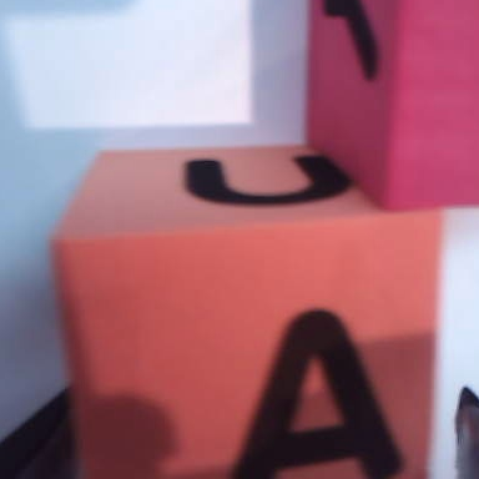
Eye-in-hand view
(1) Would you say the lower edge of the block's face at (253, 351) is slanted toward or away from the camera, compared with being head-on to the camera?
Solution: away
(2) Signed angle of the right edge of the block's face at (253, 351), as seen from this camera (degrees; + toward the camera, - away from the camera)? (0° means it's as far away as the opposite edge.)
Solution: -7
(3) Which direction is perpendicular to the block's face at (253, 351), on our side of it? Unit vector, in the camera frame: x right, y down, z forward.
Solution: (0.07, 0.33, -0.94)
